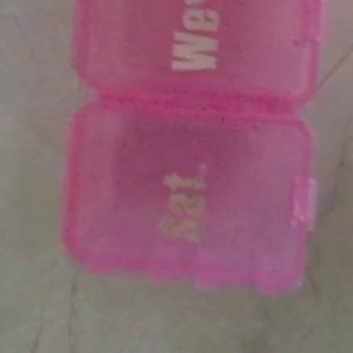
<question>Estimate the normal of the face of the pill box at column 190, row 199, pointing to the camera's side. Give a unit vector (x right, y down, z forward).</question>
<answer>[-0.12, 0.26, -0.96]</answer>
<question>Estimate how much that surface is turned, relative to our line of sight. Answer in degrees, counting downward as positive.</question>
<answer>17</answer>
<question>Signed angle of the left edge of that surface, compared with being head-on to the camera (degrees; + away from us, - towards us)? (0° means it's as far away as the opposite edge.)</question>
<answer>6</answer>
